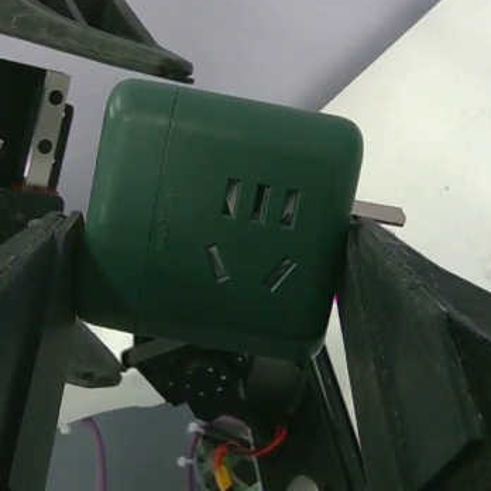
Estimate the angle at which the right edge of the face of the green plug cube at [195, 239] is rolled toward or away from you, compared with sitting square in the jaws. 0°
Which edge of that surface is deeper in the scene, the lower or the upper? Lower
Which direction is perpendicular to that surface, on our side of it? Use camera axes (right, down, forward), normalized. x=0.04, y=0.15, z=-0.99
